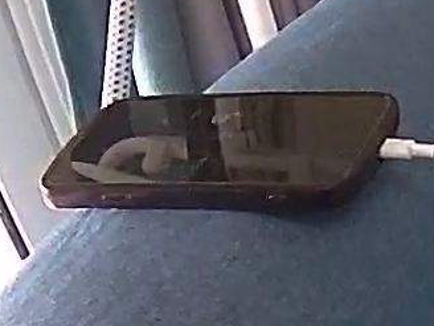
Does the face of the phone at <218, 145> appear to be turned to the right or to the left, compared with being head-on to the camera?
To the left

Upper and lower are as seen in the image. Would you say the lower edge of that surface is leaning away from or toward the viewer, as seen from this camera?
Toward the viewer

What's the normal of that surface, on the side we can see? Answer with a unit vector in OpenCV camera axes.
[-0.25, -0.83, -0.50]

